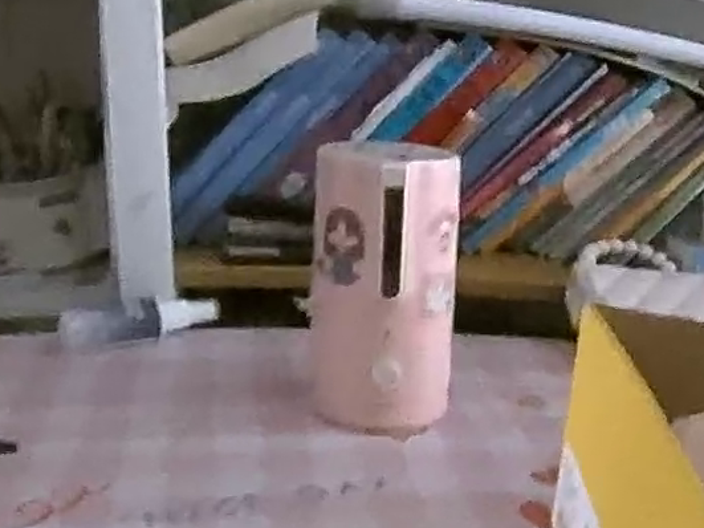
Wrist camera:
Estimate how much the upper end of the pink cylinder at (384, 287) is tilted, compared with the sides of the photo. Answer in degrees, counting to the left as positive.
-1
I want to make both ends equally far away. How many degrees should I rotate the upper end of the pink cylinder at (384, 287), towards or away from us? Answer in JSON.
{"turn": "away", "degrees": 16}
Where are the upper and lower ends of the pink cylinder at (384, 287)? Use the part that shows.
(387, 143) and (380, 432)
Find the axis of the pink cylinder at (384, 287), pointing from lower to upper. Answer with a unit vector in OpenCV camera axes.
(0.02, -0.97, -0.24)
